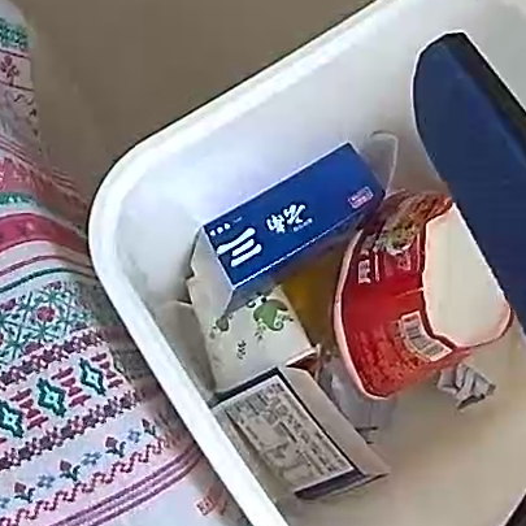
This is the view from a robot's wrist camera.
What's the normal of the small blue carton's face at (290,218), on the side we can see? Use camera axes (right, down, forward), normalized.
x=0.18, y=-0.16, z=-0.97
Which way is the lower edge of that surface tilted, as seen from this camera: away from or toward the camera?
toward the camera
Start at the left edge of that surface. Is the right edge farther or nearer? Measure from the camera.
farther
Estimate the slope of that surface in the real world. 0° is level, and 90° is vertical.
7°
